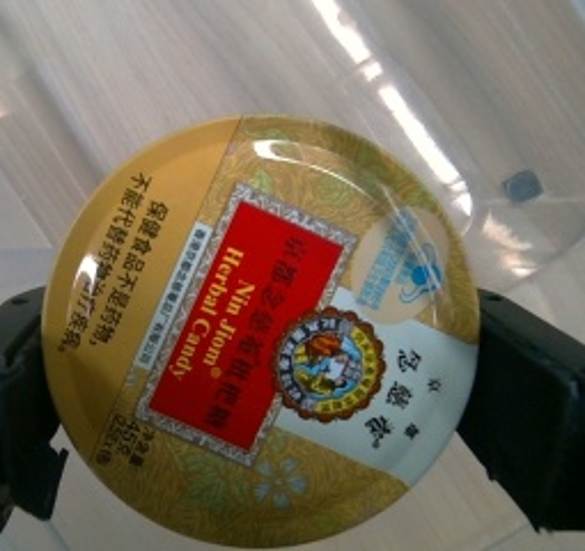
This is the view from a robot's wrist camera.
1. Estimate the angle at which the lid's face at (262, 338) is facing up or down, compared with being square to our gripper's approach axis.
up by 13 degrees
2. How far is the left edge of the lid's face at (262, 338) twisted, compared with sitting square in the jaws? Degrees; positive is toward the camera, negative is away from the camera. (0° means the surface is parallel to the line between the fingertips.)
-2
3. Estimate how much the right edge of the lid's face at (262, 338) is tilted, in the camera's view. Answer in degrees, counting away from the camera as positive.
5
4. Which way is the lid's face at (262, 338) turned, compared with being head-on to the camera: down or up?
down
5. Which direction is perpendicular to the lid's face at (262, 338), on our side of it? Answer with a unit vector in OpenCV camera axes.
(0.15, 0.08, -0.99)
